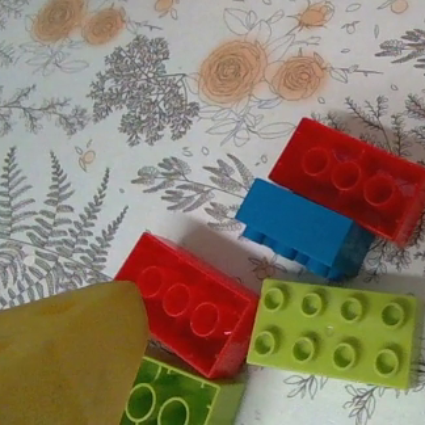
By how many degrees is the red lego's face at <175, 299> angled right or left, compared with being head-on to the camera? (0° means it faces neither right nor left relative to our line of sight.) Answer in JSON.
{"direction": "left", "degrees": 29}
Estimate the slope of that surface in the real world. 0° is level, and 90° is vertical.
6 degrees.
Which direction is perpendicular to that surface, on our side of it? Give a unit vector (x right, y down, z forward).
x=-0.44, y=-0.23, z=-0.87
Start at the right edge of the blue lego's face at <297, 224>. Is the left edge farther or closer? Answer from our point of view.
Farther.
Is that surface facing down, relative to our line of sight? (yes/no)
No.
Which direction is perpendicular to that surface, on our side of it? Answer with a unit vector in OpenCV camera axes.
x=-0.51, y=-0.25, z=-0.82
